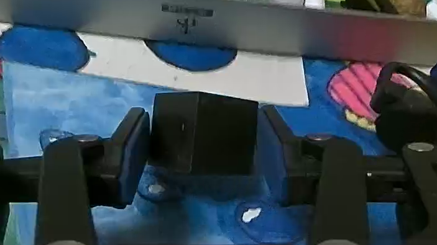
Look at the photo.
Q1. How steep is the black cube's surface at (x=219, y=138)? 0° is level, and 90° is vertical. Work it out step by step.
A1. Normal (right, down, forward): x=0.43, y=0.02, z=-0.90
Up: x=0.18, y=-0.60, z=-0.78
Result: 39 deg.

